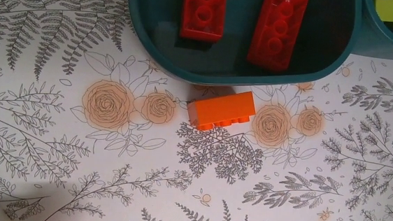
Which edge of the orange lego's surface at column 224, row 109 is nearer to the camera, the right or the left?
Left.

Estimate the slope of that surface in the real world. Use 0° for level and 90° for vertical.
1 deg.

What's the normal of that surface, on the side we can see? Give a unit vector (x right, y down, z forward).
x=0.22, y=-0.04, z=-0.97

